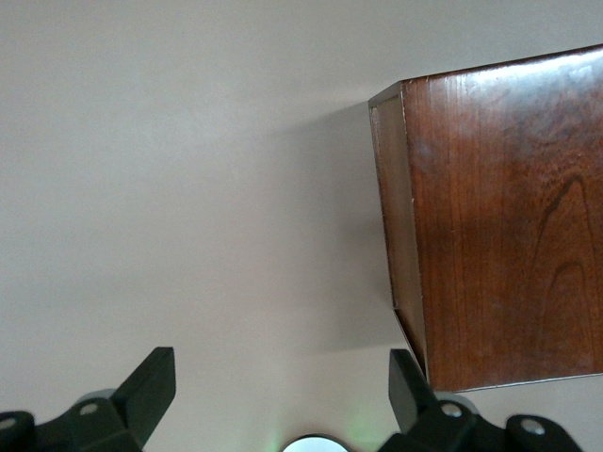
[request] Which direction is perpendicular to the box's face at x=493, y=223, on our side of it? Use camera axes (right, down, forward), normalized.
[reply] x=-0.04, y=0.24, z=-0.97
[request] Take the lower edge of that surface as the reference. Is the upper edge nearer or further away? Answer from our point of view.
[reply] Nearer.
